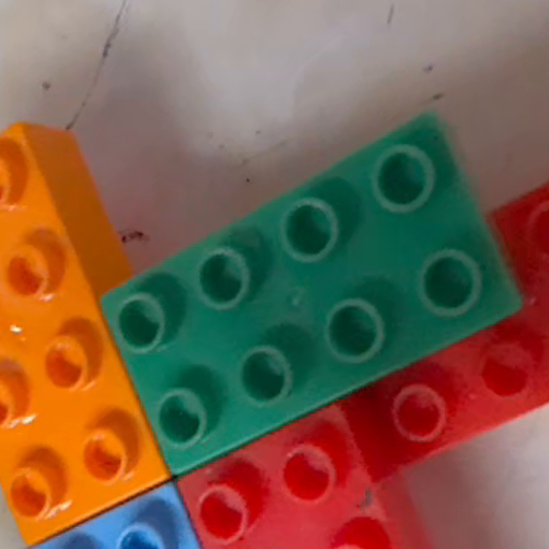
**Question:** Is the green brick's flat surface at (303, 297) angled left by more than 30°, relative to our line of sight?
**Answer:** nope

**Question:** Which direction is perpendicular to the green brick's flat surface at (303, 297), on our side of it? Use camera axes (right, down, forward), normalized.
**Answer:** x=-0.33, y=-0.04, z=-0.94

